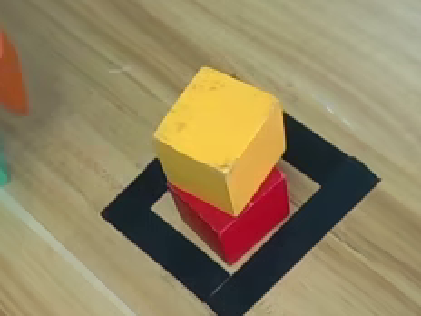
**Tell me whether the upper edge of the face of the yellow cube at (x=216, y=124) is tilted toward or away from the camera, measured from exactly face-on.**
away

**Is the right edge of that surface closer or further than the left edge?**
closer

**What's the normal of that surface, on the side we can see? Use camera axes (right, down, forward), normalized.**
(-0.17, -0.52, -0.84)

